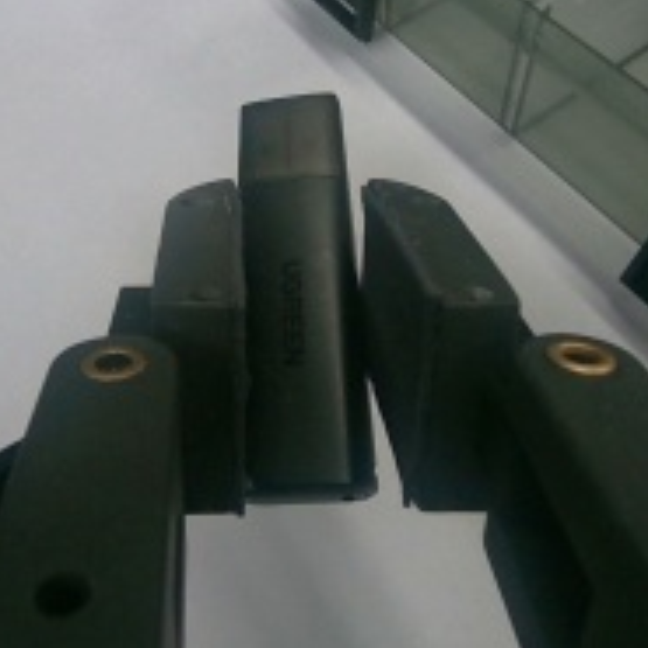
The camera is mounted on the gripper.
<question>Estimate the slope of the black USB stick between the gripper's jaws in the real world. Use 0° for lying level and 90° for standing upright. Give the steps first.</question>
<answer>Ends: lower (314, 500); upper (288, 98)
Axis, upper to lower (right, down, forward): [0.07, 0.92, -0.38]
Up: [-0.04, -0.42, -0.91]
Result: 3 degrees</answer>
